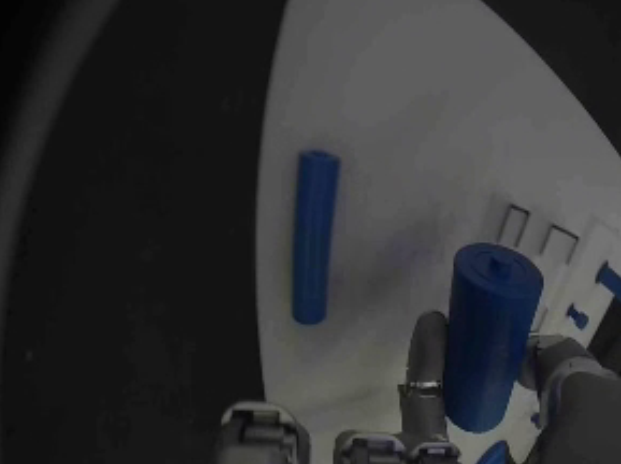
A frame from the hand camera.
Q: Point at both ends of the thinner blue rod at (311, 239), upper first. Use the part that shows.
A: (319, 150) and (309, 325)
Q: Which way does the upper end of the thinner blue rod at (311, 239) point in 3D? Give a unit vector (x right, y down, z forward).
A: x=0.05, y=-0.96, z=-0.26
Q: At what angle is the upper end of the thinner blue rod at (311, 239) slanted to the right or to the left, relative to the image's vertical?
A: Right by 3°.
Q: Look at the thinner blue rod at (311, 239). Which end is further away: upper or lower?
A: Lower.
